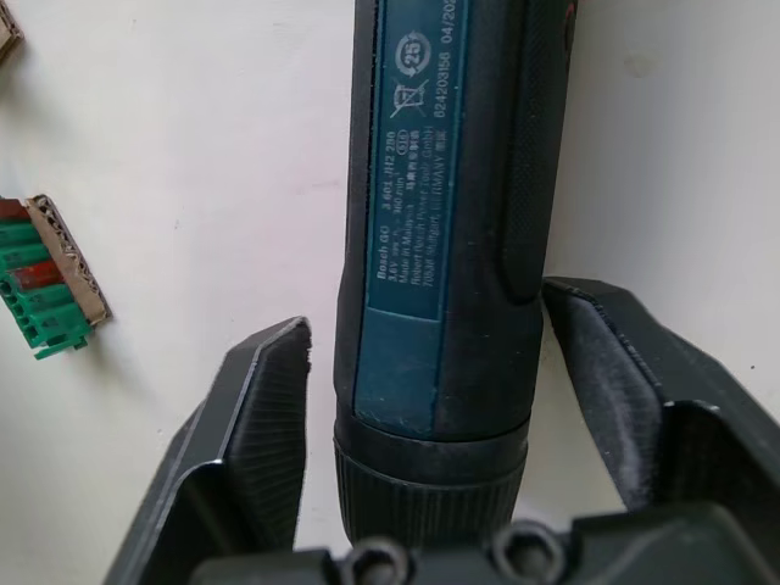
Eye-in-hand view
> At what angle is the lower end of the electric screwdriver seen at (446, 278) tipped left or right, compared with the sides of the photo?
4° left.
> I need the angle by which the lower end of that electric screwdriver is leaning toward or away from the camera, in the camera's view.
17° away.
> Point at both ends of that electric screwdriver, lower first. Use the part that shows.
(427, 549) and (464, 0)
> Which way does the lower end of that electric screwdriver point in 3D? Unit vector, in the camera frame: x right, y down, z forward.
[-0.04, 0.97, 0.26]
